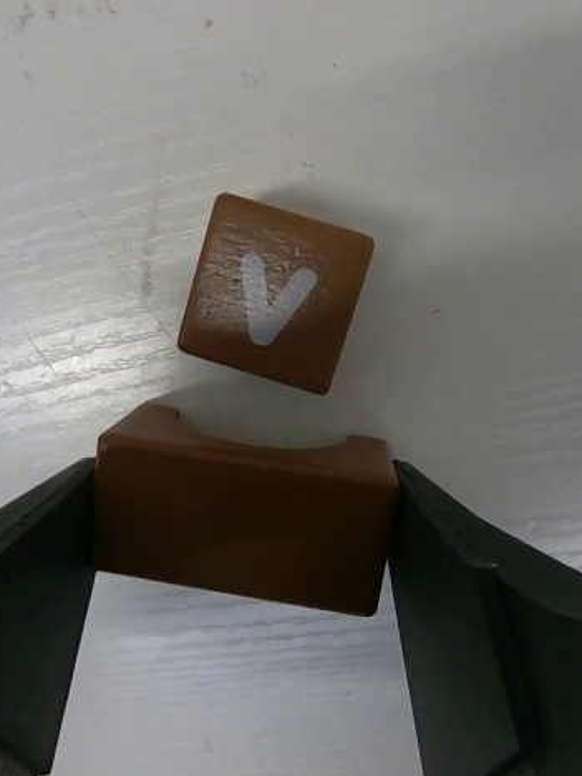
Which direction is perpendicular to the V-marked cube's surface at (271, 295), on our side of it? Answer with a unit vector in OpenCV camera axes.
(-0.05, 0.17, -0.98)
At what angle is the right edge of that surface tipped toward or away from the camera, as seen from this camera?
5° toward the camera.
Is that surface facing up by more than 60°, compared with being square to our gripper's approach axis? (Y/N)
N
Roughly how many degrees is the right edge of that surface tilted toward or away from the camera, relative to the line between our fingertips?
5° toward the camera.
